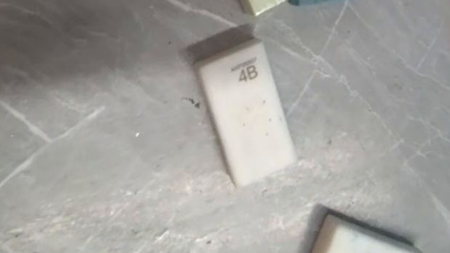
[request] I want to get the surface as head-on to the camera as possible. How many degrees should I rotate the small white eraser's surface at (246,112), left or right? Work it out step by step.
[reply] Normal (right, down, forward): x=0.25, y=0.30, z=-0.92
Result: Turn it left by 17°.
